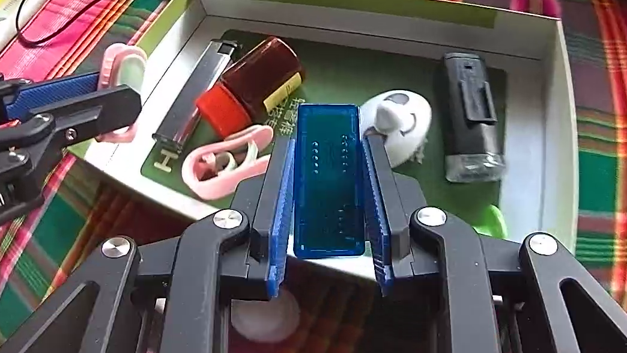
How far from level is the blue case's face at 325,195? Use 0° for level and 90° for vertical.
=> 16 degrees
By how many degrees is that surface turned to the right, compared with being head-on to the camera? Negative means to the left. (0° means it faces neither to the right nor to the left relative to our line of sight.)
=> -4
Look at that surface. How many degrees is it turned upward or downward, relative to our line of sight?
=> 5 degrees up
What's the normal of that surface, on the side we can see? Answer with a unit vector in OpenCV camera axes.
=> (-0.10, -0.14, -0.99)
